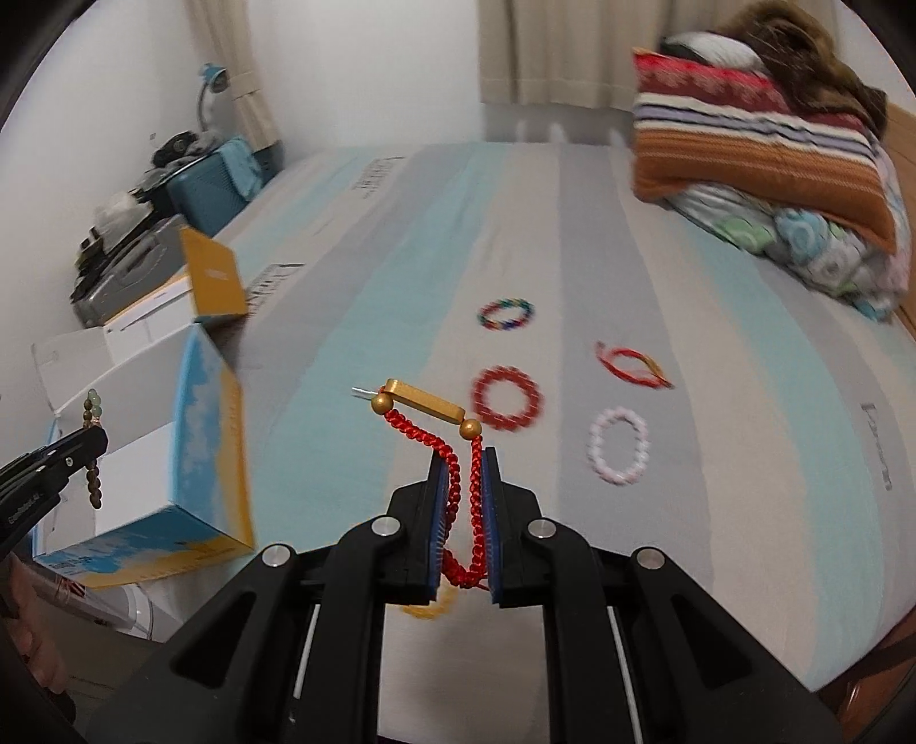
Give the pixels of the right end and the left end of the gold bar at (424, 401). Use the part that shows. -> (465, 416) and (384, 386)
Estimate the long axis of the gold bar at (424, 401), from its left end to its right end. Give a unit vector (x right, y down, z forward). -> (0.86, 0.36, 0.35)
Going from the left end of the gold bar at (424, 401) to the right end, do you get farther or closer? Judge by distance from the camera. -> Farther.
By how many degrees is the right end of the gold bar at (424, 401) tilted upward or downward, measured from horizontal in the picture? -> 20 degrees downward.
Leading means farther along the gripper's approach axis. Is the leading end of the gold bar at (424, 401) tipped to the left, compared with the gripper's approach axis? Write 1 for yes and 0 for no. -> 0
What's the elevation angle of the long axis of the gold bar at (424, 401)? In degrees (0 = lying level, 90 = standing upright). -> 36 degrees.
